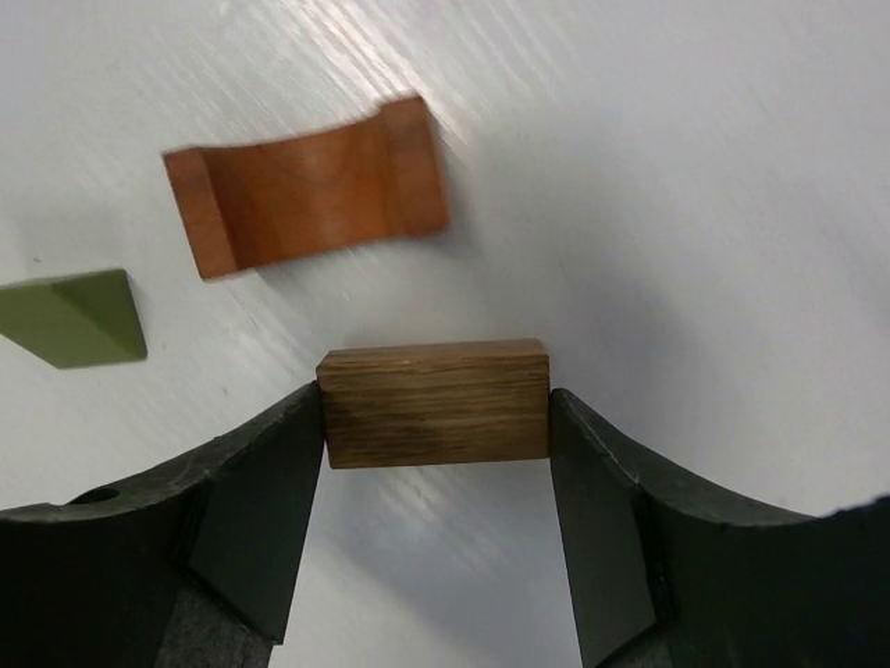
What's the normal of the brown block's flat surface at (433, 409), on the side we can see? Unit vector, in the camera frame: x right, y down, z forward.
x=-0.03, y=0.26, z=-0.96
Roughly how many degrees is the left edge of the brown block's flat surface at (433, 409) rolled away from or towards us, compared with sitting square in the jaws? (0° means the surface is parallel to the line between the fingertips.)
0 degrees
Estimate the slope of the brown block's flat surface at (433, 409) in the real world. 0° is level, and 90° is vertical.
1 degree
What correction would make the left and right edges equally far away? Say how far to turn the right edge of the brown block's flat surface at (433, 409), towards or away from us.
turn it away from us by 3 degrees
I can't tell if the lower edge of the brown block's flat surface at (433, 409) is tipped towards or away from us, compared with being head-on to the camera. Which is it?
away from us
